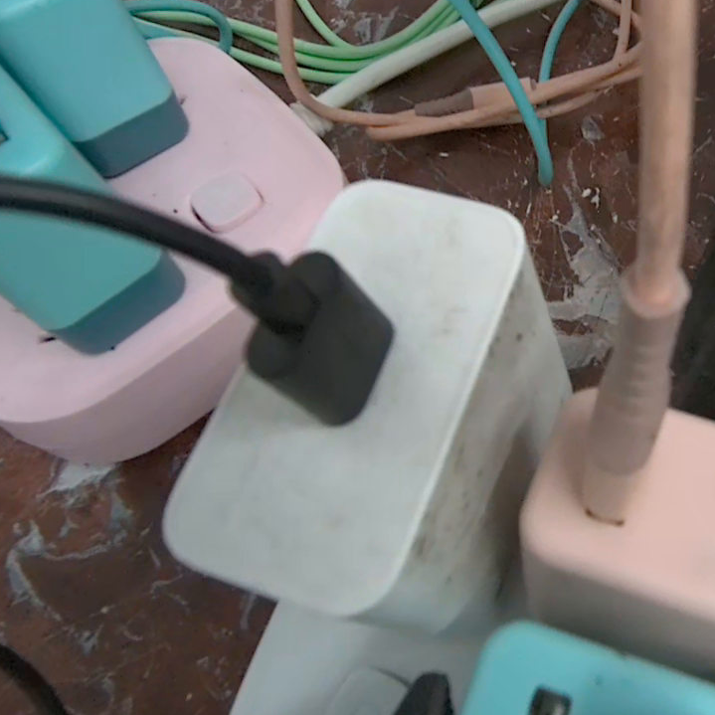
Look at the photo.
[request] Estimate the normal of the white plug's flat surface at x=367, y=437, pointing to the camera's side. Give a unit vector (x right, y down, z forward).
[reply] (-0.32, -0.40, -0.86)
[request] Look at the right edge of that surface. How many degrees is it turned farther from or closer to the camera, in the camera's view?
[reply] Closer to the camera by 19°.
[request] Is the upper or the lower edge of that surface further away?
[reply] The upper edge.
